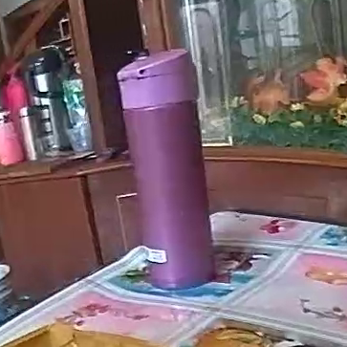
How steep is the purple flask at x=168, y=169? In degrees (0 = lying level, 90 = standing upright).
90 degrees
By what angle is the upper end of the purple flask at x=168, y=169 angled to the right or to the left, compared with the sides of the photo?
left by 6 degrees
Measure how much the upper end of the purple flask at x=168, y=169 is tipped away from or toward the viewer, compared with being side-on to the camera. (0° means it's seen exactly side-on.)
toward by 10 degrees
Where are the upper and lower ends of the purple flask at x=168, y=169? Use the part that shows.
x=155, y=52 and x=182, y=288
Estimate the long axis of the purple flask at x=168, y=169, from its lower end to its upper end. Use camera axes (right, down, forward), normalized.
[-0.11, -0.98, -0.18]
